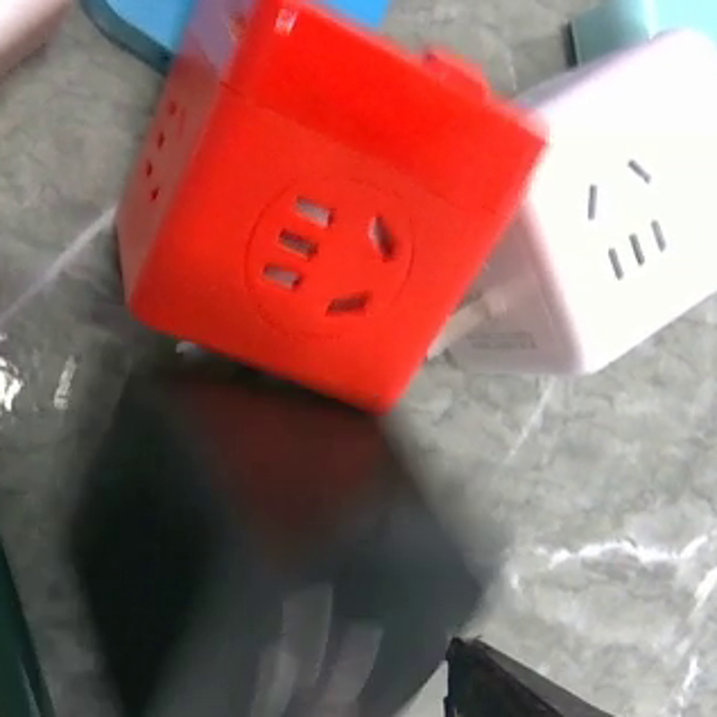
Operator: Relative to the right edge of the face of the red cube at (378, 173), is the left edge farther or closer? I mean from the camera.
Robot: Closer.
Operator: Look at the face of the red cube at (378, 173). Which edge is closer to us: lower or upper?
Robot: Upper.
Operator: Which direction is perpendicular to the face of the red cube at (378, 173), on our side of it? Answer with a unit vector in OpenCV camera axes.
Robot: (0.25, 0.40, -0.88)
